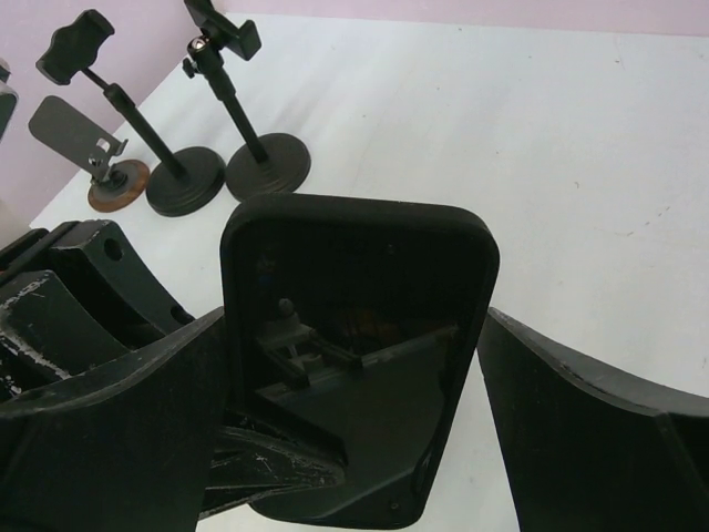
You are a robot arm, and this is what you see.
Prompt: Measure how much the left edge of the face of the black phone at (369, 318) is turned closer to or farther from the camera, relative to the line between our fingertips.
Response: 0°.

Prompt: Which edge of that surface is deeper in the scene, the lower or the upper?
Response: Lower.

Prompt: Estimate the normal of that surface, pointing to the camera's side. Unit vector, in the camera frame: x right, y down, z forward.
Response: (-0.01, 0.52, -0.85)

